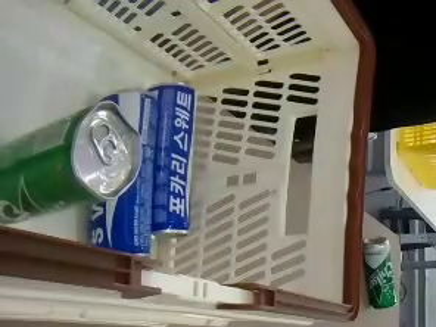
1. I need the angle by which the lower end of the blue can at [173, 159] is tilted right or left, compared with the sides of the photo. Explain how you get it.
Ends: lower [170, 235]; upper [180, 84]
Result: left by 4 degrees
